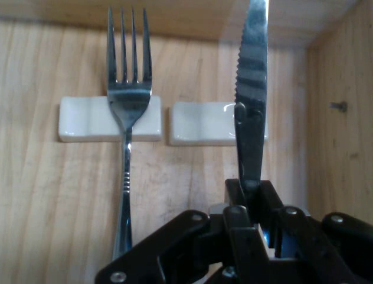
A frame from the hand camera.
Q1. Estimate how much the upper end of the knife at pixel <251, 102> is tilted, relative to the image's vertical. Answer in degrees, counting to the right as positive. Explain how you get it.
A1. Ends: upper <254, 0>; lower <248, 196>
Result: 2

